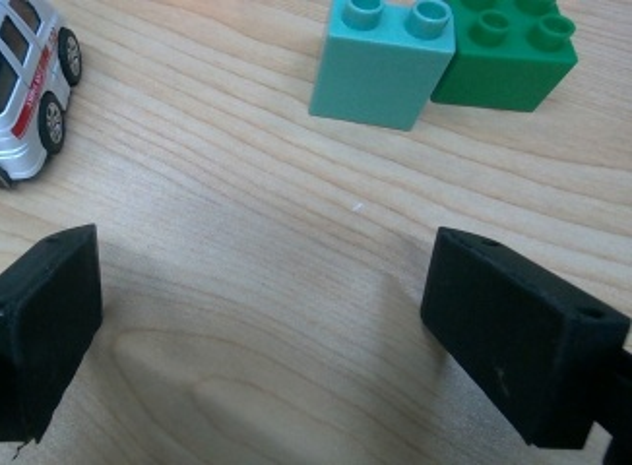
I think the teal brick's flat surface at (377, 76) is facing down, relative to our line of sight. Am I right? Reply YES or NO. YES
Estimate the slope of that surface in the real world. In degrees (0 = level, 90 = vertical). 90°
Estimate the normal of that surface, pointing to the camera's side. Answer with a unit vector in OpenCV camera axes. (-0.10, 0.87, -0.49)
